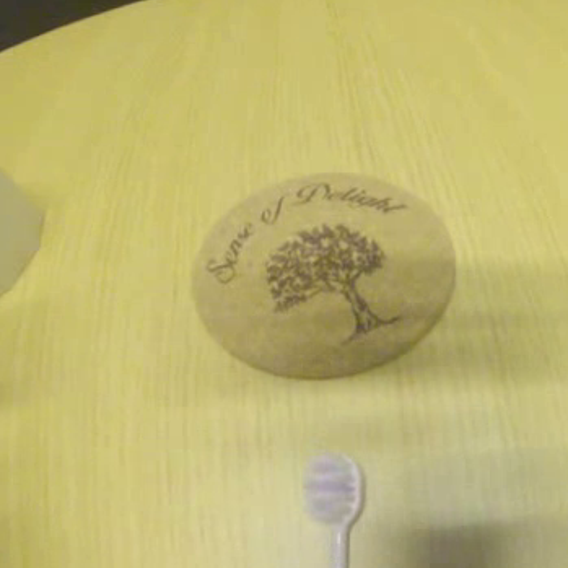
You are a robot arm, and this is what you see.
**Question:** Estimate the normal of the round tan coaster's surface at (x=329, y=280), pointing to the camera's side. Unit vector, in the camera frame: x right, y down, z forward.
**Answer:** [-0.18, -0.54, -0.82]

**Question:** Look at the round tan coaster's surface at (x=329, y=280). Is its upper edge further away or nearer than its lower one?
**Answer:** further away

